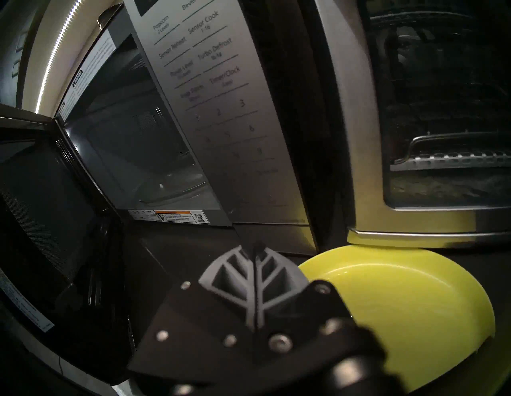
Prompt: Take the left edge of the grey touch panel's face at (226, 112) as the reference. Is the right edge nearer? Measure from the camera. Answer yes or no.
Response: Yes

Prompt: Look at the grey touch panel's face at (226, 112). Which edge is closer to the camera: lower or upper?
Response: The upper edge

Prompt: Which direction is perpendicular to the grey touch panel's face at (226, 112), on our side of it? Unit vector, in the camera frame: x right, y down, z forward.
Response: [-0.39, 0.60, -0.70]

